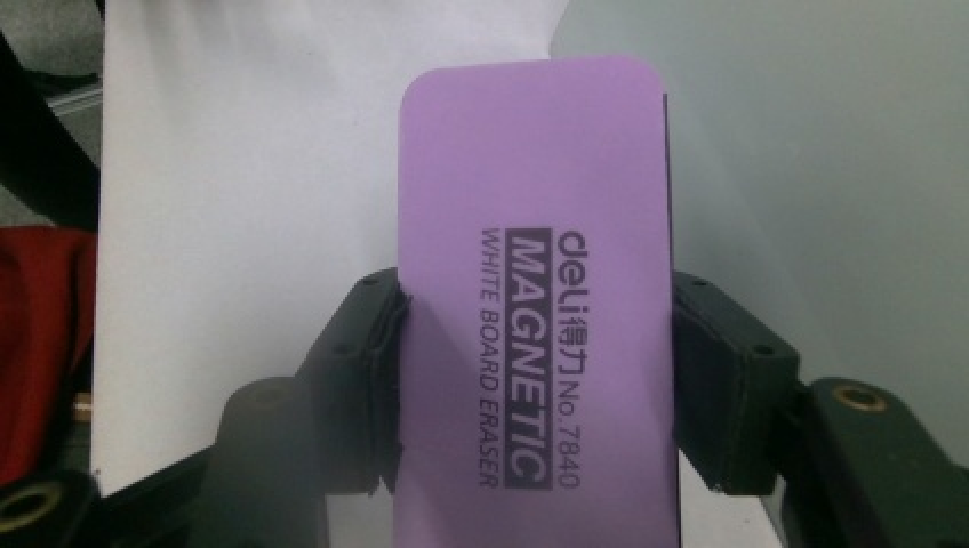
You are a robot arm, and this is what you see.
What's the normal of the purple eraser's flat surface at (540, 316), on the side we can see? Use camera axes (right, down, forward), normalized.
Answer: x=-0.17, y=-0.06, z=-0.98
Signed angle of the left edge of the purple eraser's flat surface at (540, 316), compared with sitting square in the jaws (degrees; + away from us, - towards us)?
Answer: 10
